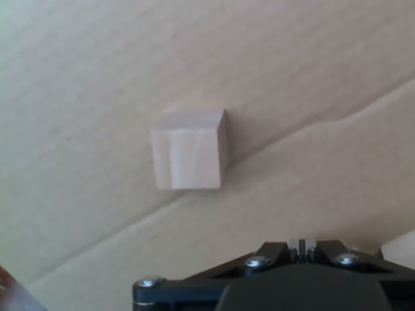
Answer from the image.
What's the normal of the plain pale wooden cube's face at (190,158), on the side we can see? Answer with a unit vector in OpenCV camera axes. [-0.16, 0.39, -0.91]
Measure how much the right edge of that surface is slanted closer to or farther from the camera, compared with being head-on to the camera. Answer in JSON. {"direction": "closer", "degrees": 12}
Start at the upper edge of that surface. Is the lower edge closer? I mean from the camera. no
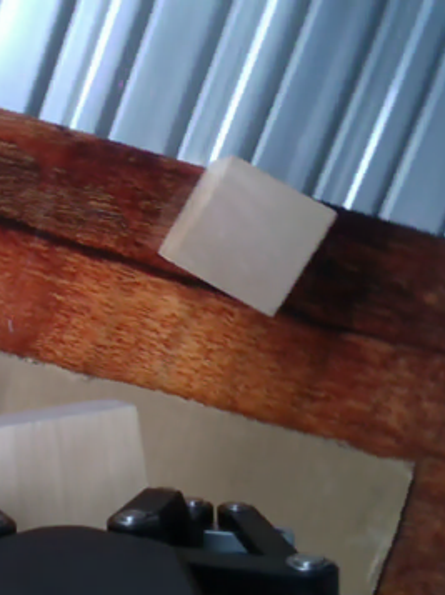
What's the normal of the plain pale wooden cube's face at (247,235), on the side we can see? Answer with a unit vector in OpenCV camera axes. [0.19, 0.13, -0.97]
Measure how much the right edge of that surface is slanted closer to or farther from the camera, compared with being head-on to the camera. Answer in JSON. {"direction": "farther", "degrees": 13}
